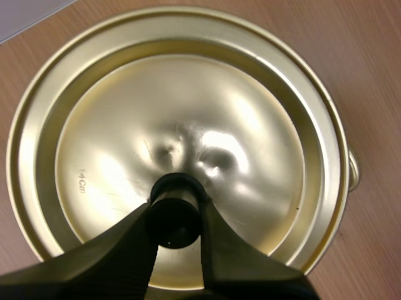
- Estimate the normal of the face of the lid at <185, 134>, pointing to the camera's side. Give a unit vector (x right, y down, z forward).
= x=0.01, y=0.11, z=-0.99
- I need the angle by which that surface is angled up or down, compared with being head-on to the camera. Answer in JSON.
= {"direction": "down", "degrees": 3}
